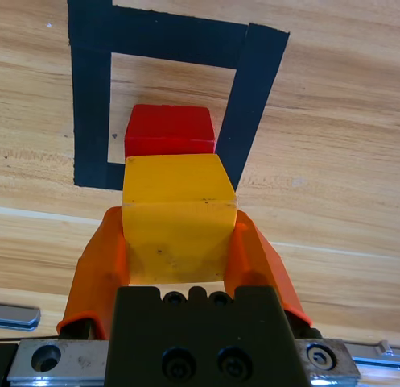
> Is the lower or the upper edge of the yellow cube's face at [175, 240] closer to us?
Upper.
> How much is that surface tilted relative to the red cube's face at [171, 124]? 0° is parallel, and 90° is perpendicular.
88 deg.
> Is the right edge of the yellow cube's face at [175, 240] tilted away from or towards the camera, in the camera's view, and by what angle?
Away by 5 deg.
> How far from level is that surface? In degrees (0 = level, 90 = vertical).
5 deg.
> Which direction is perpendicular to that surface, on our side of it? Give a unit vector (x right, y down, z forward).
x=0.13, y=0.54, z=-0.83
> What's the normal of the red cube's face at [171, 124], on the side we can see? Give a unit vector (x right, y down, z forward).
x=0.11, y=-0.82, z=-0.56
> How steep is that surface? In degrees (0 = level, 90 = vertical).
89 deg.
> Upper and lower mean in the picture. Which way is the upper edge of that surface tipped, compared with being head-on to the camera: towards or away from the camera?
Away.
